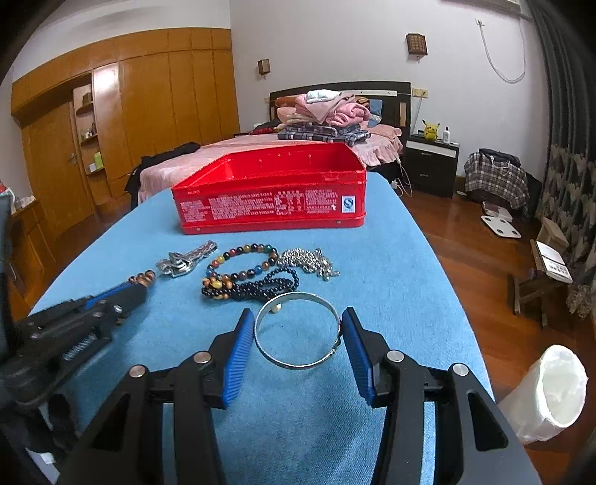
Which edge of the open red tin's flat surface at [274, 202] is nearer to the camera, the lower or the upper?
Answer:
Upper.
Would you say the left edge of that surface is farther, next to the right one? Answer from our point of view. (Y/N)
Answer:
Y
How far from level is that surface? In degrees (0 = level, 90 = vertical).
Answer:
90°.
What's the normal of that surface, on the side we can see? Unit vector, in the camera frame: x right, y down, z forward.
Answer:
x=-0.08, y=0.52, z=-0.85
